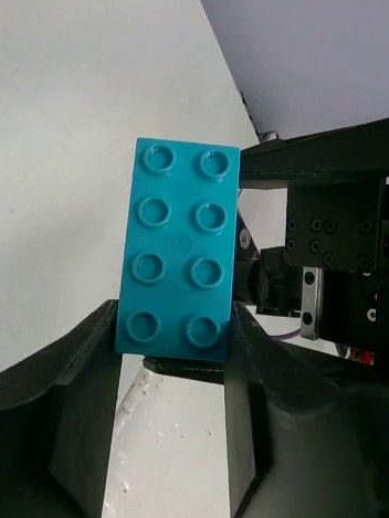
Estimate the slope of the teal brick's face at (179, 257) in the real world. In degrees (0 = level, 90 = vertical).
54°.

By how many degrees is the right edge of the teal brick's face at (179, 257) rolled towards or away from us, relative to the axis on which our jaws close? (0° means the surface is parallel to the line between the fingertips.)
1° towards.

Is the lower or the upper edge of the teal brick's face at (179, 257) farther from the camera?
Upper.

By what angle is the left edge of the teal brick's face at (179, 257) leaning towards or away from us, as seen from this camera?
2° away.

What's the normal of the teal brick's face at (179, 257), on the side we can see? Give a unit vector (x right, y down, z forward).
x=0.00, y=-0.17, z=-0.98

